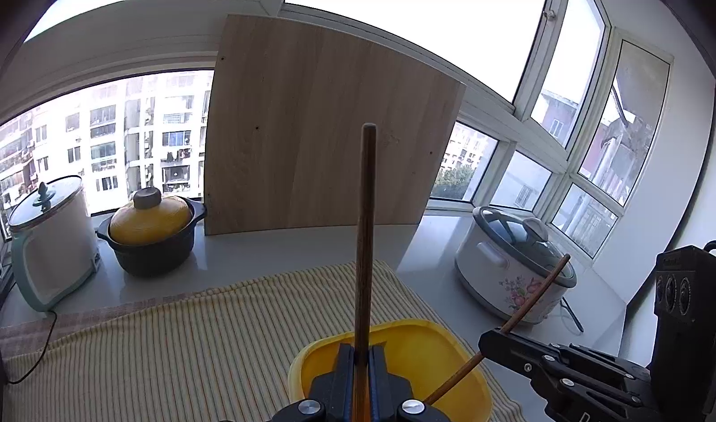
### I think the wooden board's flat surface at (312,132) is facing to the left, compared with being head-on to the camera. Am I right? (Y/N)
N

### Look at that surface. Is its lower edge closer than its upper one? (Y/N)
N

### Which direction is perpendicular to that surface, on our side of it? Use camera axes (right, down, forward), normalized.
[0.49, 0.43, -0.76]

